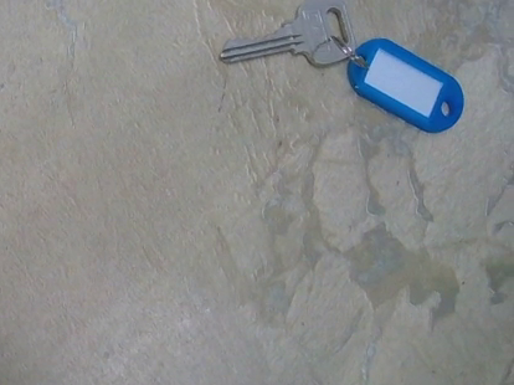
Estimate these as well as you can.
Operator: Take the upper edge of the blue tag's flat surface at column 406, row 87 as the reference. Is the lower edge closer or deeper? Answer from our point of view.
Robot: closer
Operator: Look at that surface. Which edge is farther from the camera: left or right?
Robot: the right edge
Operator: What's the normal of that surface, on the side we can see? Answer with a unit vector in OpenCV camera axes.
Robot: (0.55, -0.16, -0.82)
